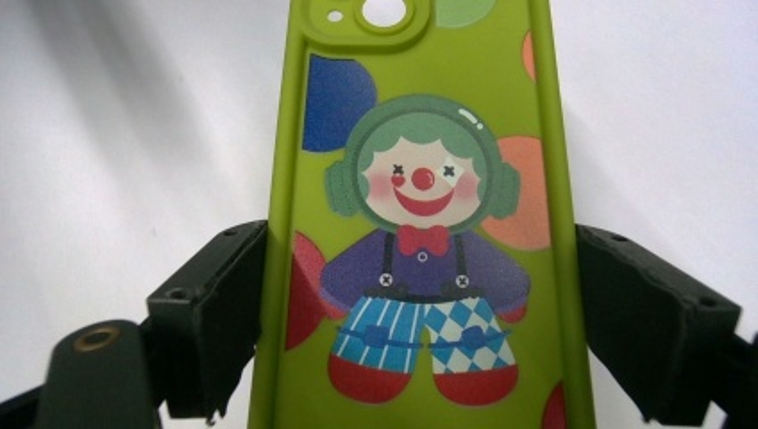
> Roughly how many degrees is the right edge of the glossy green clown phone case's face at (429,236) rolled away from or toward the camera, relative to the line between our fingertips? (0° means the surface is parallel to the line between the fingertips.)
toward by 1 degree
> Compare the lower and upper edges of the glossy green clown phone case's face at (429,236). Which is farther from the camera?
upper
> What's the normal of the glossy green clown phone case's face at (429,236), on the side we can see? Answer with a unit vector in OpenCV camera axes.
[-0.02, -0.27, -0.96]
